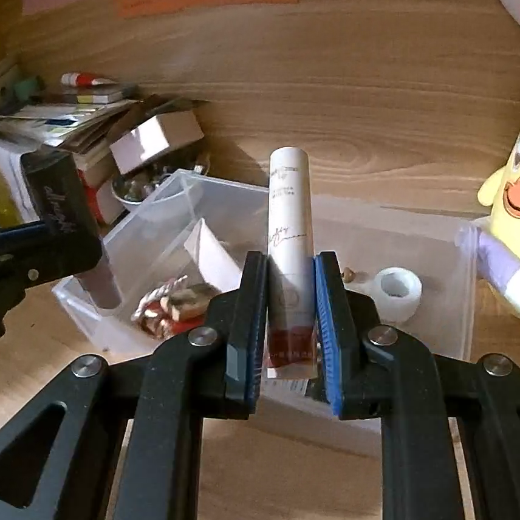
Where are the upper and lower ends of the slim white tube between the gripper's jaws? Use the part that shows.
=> x=291, y=147 and x=290, y=378
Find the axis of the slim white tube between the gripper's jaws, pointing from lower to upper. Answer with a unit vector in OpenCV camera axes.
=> (0.04, -0.93, 0.35)
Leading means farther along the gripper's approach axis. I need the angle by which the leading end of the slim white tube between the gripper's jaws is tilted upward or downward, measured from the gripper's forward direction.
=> Up by 41 degrees
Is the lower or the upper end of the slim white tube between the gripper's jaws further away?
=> Upper
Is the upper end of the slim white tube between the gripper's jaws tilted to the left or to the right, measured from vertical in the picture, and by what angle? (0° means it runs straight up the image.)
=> 0 degrees
